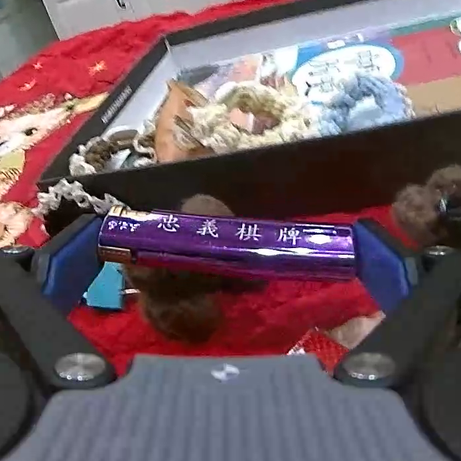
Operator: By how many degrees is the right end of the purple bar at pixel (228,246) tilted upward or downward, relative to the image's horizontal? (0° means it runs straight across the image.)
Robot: 6° downward.
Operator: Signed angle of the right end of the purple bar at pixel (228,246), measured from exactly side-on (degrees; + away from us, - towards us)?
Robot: -3
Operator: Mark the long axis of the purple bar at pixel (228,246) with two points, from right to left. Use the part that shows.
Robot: (357,256) and (99,230)
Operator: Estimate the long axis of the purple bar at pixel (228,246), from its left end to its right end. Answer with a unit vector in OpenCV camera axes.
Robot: [0.99, 0.10, -0.05]
